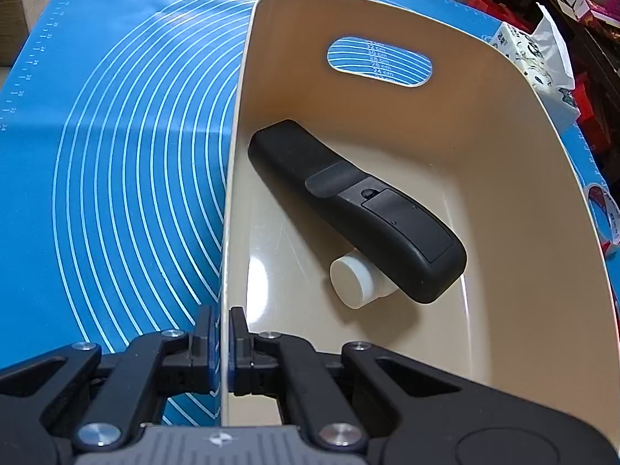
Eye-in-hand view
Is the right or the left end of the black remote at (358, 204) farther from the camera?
Left.
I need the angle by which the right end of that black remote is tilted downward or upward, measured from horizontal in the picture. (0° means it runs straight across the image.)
38 deg down.
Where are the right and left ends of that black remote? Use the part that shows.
(454, 283) and (256, 129)
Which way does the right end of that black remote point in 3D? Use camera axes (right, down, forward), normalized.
(0.66, 0.58, -0.48)
